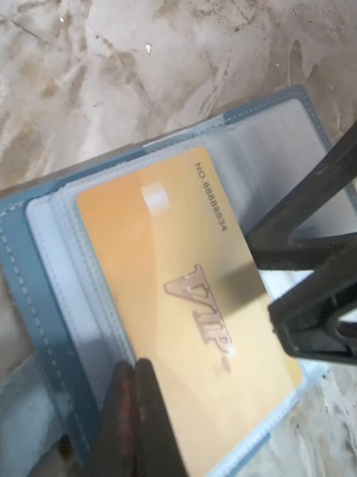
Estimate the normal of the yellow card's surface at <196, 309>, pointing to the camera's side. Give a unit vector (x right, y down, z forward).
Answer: [0.50, -0.12, -0.86]
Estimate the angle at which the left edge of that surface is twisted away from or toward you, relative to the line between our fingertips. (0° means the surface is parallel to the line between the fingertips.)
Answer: Toward by 23°.
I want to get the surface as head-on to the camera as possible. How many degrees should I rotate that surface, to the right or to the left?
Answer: Turn it left by 33°.
